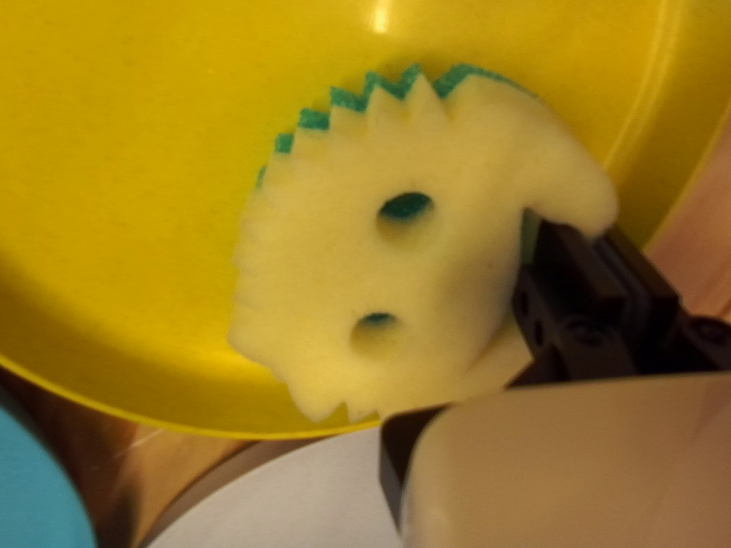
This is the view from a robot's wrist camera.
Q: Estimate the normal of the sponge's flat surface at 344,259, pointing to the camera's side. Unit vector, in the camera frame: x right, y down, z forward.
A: (0.10, 0.43, -0.90)
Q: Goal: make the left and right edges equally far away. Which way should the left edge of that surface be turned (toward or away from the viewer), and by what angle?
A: turn it away from the viewer by 4°
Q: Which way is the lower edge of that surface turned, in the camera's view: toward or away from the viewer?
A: away
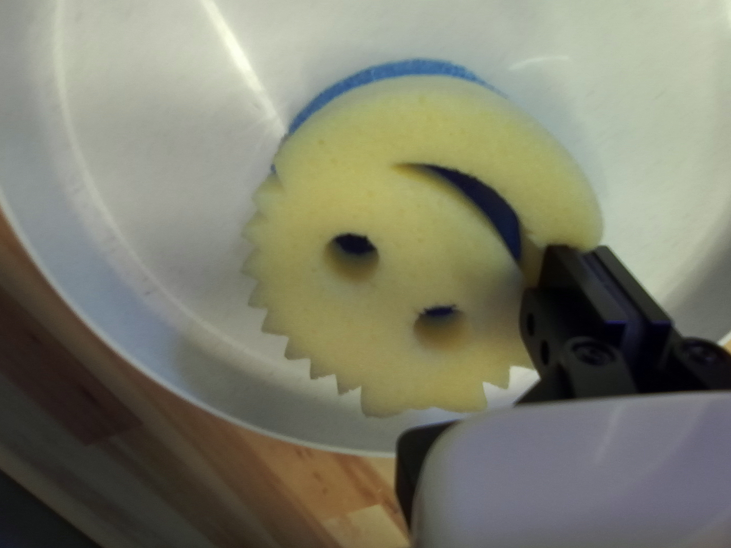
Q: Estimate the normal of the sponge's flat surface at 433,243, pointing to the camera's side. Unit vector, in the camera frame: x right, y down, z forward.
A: (-0.12, 0.50, -0.86)
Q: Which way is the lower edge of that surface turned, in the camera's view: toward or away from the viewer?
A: away
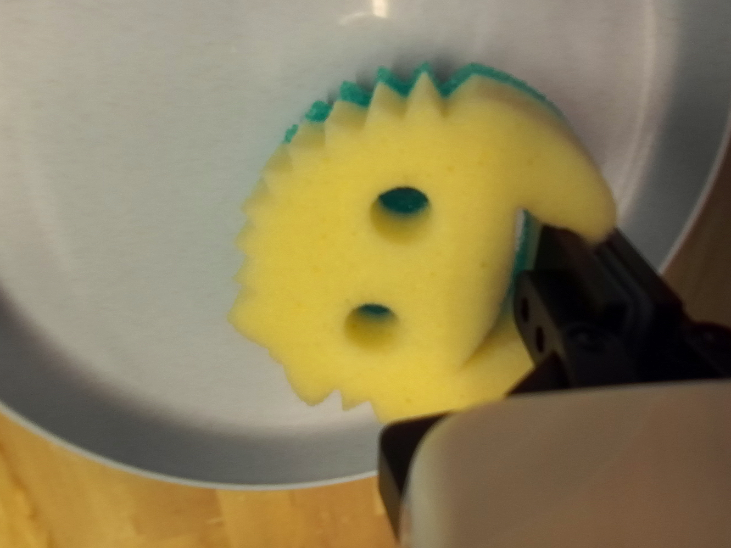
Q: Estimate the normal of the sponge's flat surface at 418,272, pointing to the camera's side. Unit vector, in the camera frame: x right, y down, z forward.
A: (-0.04, 0.44, -0.90)
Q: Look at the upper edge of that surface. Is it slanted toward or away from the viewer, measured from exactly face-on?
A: toward
